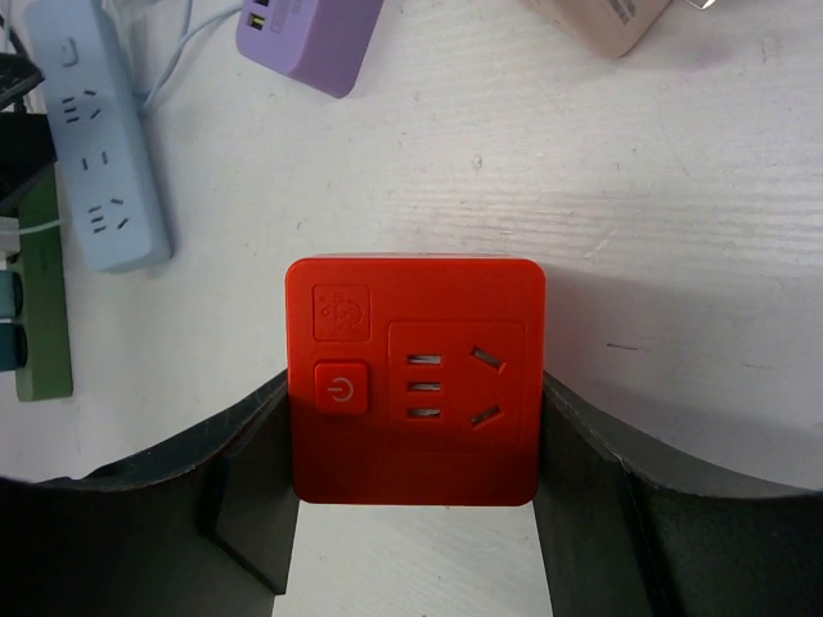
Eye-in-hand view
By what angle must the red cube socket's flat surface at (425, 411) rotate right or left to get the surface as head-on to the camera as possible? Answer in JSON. {"turn": "right", "degrees": 1}
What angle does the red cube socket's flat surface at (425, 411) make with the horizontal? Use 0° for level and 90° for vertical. 36°.
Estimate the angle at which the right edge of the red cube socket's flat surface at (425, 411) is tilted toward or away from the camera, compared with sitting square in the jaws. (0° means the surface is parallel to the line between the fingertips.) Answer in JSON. {"direction": "toward", "degrees": 2}
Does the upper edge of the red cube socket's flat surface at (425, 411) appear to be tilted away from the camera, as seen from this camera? No.
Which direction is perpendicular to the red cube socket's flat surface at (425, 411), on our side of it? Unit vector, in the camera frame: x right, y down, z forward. x=-0.05, y=0.11, z=-0.99
